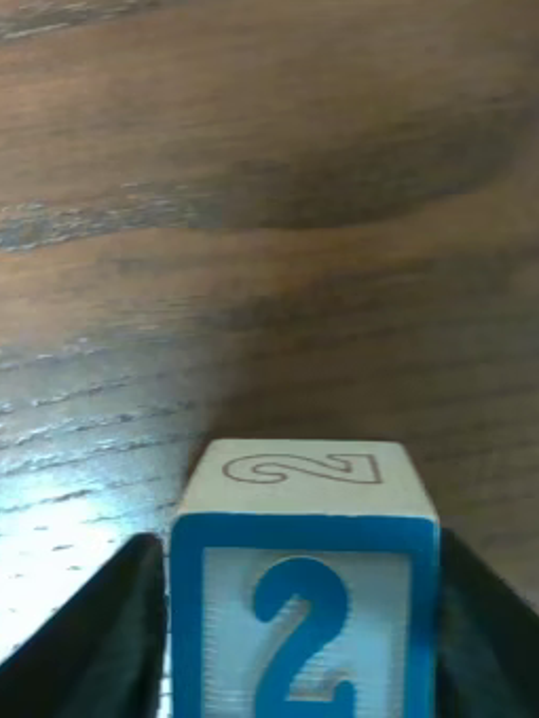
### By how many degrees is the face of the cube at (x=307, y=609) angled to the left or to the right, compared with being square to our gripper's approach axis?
To the left by 1°.

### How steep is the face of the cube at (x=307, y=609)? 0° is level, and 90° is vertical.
7°.

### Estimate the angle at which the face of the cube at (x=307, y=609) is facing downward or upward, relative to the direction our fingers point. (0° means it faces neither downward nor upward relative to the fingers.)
Upward by 25°.

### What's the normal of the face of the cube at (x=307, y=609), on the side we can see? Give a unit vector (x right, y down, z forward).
x=-0.04, y=0.03, z=-1.00

